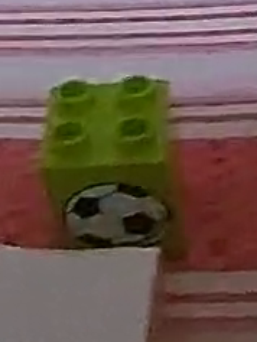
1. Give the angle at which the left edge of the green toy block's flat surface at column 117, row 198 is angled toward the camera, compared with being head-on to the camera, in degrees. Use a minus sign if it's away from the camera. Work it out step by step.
Normal (right, down, forward): x=-0.03, y=0.68, z=-0.73
Result: -4
